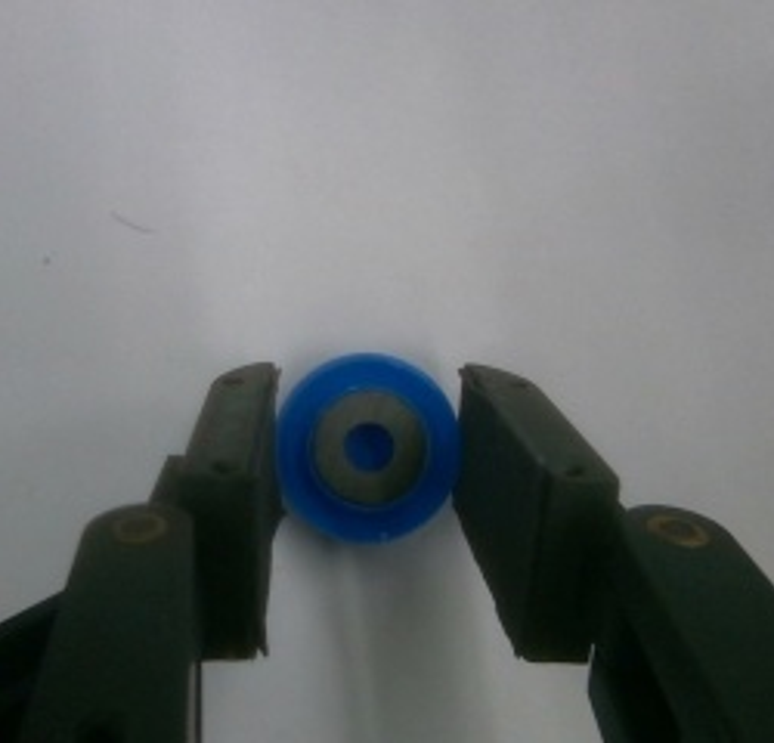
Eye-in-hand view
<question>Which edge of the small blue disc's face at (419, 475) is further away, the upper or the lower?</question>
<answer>the lower edge</answer>
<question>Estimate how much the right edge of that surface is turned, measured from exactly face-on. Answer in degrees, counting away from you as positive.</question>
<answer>3</answer>
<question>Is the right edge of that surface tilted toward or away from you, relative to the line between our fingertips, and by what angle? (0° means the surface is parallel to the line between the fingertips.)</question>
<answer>toward me by 7°</answer>
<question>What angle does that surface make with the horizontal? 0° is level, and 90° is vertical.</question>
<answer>13°</answer>
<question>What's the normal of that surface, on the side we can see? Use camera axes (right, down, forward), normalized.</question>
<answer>(0.00, 0.08, -1.00)</answer>
